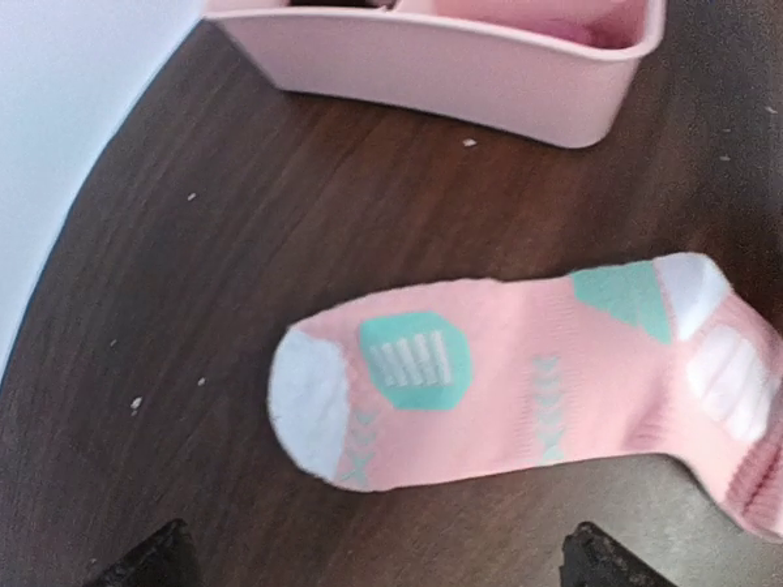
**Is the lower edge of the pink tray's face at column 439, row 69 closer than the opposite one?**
No

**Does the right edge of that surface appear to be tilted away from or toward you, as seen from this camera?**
Toward

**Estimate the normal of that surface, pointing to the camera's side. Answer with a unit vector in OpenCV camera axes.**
(-0.37, 0.92, -0.11)

